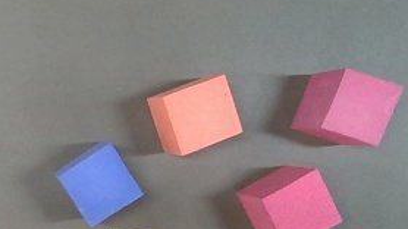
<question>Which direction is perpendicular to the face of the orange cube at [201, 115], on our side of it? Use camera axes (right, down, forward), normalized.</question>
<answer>[0.36, -0.01, -0.93]</answer>
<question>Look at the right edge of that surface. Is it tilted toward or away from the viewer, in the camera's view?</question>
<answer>Away from the viewer</answer>
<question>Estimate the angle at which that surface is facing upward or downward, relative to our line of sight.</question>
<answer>0°</answer>
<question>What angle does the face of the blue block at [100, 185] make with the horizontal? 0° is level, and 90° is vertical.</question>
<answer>0°</answer>
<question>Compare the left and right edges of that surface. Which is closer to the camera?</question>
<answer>The left edge</answer>
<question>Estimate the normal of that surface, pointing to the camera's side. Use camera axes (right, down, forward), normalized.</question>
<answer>[0.33, -0.02, -0.94]</answer>
